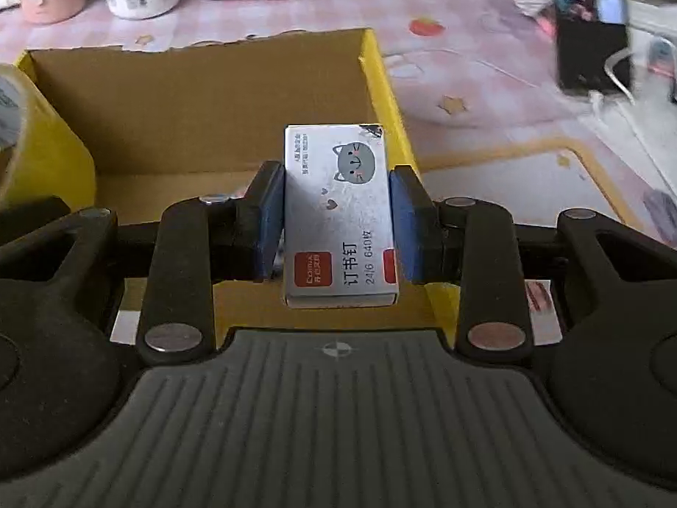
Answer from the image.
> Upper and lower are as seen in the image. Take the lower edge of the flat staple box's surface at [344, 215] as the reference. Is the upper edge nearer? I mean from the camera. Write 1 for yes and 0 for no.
0
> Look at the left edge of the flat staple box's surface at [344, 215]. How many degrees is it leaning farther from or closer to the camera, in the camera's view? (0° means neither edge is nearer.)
5° closer
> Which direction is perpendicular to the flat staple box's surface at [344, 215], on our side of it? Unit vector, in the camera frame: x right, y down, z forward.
x=0.07, y=-0.22, z=-0.97
